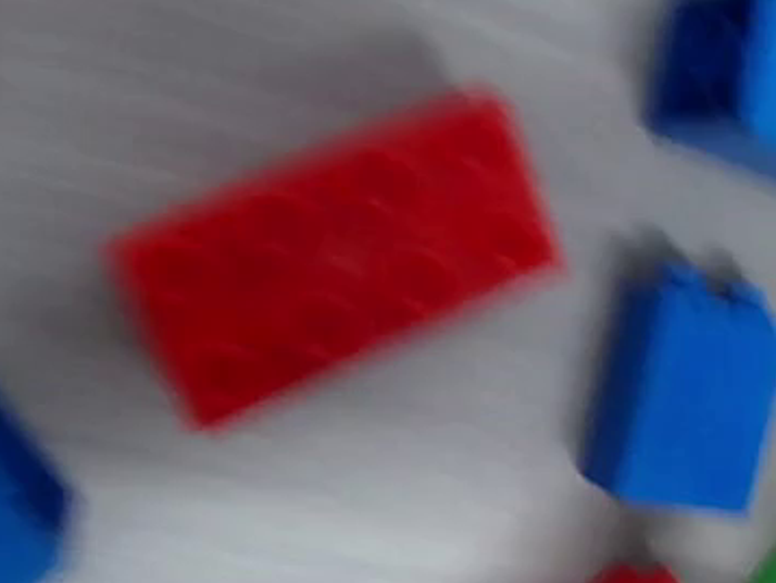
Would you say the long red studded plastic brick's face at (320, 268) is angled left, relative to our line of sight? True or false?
false

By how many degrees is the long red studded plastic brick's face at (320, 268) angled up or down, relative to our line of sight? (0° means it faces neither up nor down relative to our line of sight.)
down by 1 degree

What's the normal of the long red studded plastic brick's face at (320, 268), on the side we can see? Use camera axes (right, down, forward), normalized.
x=0.27, y=0.04, z=-0.96

